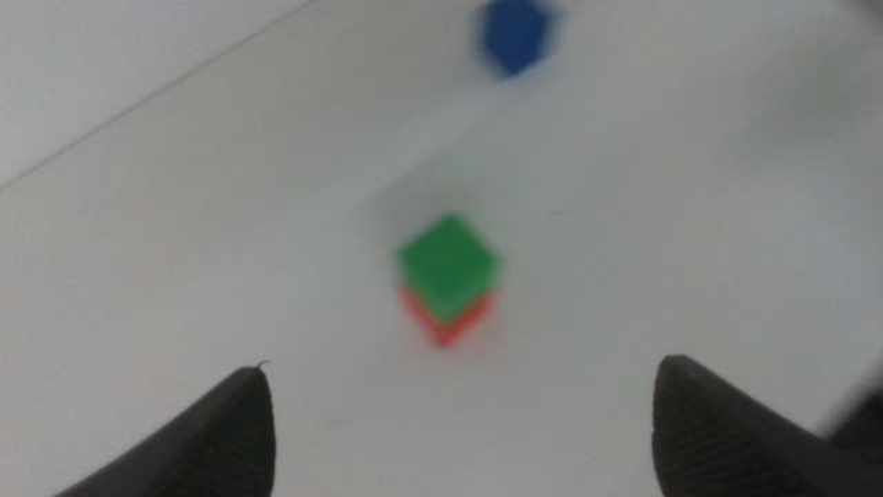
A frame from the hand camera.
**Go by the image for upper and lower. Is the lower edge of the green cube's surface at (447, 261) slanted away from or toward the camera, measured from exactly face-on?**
toward

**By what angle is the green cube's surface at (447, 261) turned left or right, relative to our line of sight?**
right by 2°

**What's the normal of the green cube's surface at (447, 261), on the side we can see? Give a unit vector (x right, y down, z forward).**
x=0.03, y=-0.39, z=-0.92

